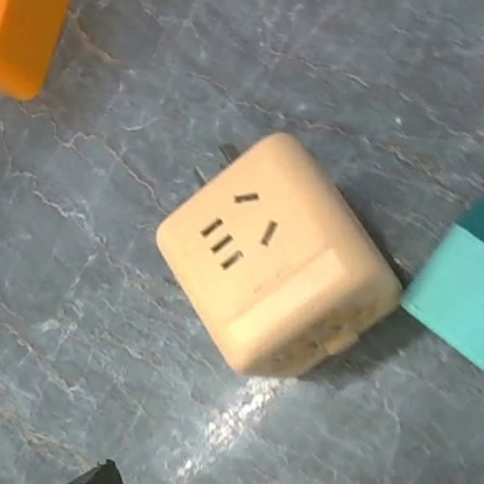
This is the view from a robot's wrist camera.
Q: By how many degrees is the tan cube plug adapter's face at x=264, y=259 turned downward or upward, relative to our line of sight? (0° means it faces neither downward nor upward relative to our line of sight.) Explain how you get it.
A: Normal (right, down, forward): (-0.39, -0.24, -0.89)
Result: Up by 14 degrees
